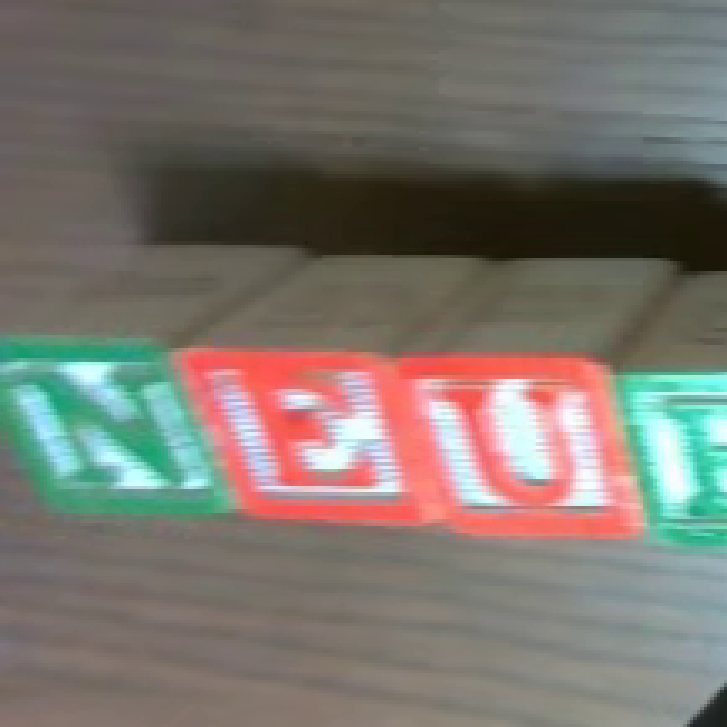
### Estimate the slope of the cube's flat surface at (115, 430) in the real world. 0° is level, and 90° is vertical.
2°

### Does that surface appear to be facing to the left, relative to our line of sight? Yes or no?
yes

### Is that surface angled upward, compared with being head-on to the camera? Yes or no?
no

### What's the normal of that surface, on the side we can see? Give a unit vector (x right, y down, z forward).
(-0.50, 0.52, -0.69)

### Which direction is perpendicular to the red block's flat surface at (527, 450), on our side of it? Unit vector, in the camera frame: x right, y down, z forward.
(-0.53, 0.49, -0.69)

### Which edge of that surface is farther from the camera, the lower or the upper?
lower

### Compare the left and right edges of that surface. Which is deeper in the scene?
left

